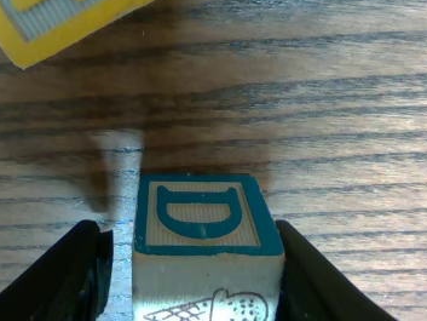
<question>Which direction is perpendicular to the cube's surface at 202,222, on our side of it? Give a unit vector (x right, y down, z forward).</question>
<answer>(0.05, -0.85, -0.53)</answer>
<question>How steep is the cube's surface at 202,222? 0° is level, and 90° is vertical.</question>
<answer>87°</answer>
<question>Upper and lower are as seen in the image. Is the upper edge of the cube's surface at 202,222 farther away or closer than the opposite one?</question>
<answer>farther away</answer>
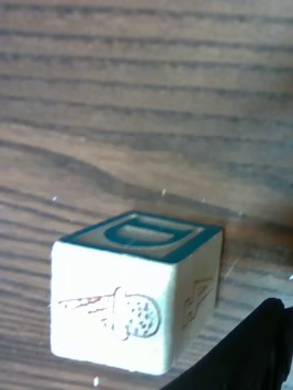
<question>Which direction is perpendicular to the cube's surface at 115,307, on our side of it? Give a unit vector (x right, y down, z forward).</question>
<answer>(-0.50, 0.20, -0.84)</answer>
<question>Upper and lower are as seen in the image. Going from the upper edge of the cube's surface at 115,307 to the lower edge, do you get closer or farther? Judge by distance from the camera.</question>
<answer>farther</answer>
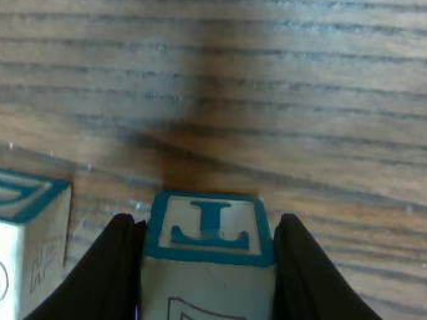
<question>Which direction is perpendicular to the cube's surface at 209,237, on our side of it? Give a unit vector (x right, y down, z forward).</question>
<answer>(0.06, -0.92, -0.39)</answer>
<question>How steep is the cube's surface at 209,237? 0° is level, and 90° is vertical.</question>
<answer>84°</answer>
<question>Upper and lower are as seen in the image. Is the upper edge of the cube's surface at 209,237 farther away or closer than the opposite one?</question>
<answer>farther away</answer>
